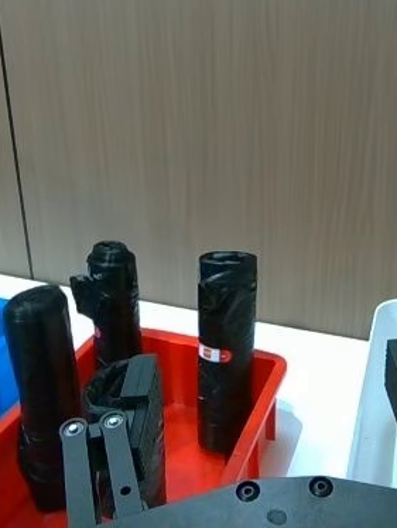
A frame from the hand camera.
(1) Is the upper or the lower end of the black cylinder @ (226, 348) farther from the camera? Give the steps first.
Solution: Ends: upper (231, 252); lower (220, 453)
Axis, lower to upper (right, down, forward): (0.04, -0.95, -0.31)
Result: Lower.
